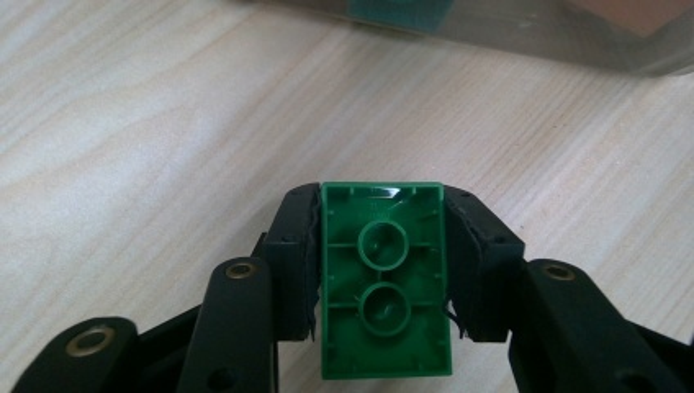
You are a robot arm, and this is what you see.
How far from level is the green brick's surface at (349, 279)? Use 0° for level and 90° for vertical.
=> 4°
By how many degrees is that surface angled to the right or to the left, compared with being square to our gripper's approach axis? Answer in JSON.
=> {"direction": "right", "degrees": 4}
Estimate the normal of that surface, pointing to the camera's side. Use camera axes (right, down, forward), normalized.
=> [0.06, -0.22, -0.97]
